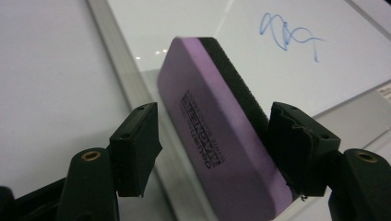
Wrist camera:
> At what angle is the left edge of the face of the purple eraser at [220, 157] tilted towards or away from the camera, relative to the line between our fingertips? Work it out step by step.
Normal (right, down, forward): [-0.77, 0.17, -0.61]
Line between the fingertips: [1.00, 0.00, 0.00]
Result: Away by 51 degrees
